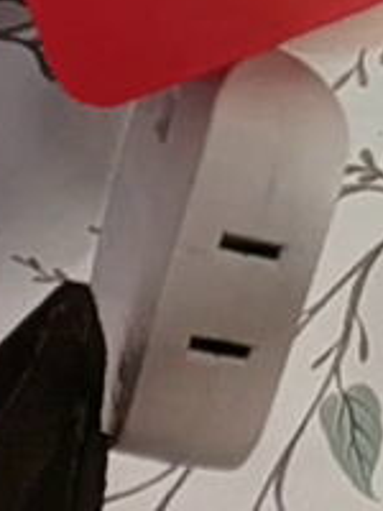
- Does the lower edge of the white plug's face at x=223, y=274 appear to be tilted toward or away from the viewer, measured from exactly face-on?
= Away
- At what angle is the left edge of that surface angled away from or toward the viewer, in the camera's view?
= 11° toward
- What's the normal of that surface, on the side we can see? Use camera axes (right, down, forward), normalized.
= (0.14, 0.37, -0.92)
